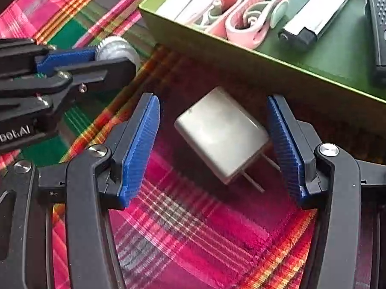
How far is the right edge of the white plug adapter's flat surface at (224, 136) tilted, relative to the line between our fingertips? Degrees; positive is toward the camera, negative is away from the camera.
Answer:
10
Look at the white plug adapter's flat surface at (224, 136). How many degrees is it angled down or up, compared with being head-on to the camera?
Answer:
15 degrees up
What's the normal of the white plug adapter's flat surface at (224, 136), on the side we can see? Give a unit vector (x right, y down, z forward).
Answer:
[-0.22, -0.23, -0.95]
